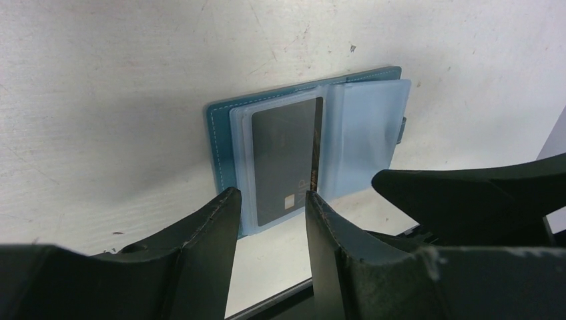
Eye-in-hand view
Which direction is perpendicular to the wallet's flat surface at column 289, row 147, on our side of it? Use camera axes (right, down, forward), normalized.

x=0.50, y=0.41, z=-0.76

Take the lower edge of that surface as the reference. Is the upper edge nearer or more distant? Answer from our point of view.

Nearer.

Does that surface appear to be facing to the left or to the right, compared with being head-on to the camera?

To the right.

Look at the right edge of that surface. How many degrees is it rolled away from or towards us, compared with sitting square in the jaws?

Away from us by 30 degrees.

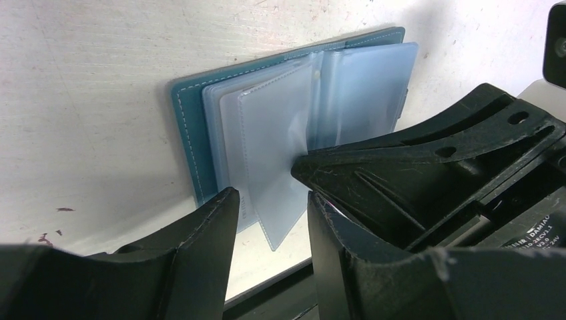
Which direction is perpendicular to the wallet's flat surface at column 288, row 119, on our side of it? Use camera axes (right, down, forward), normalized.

x=0.56, y=0.46, z=-0.69

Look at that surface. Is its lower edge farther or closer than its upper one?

Farther.

